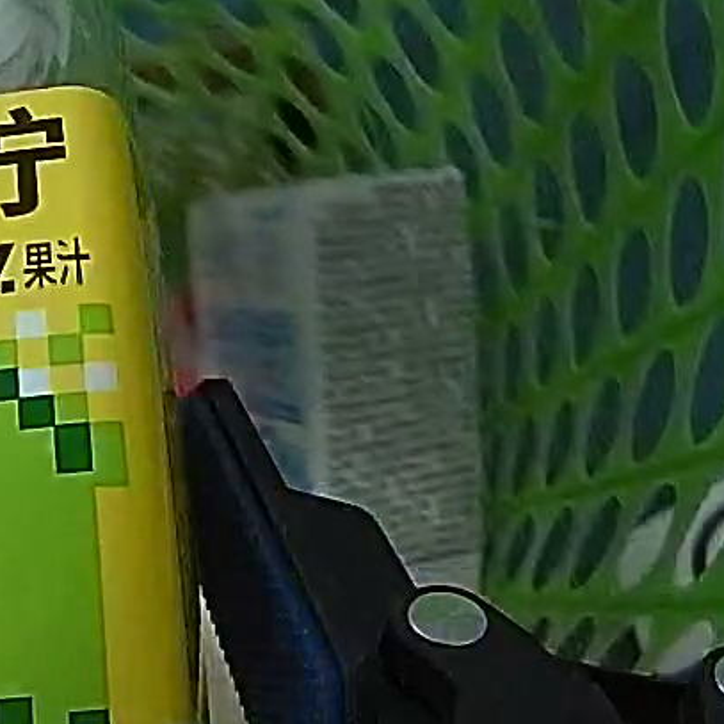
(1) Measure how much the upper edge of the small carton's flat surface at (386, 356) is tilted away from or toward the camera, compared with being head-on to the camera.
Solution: 2 degrees toward
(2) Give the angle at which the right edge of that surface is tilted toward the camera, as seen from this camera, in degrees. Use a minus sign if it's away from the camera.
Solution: -28
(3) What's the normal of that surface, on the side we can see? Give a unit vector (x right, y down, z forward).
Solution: (0.45, 0.03, -0.89)
